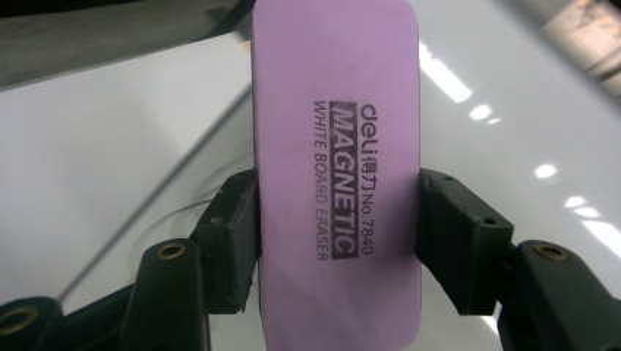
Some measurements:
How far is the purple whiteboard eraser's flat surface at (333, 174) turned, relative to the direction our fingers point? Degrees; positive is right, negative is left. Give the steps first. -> Normal (right, down, forward): x=0.14, y=0.06, z=-0.99
Fingers: x=-0.01, y=-0.31, z=0.95
Result: 8
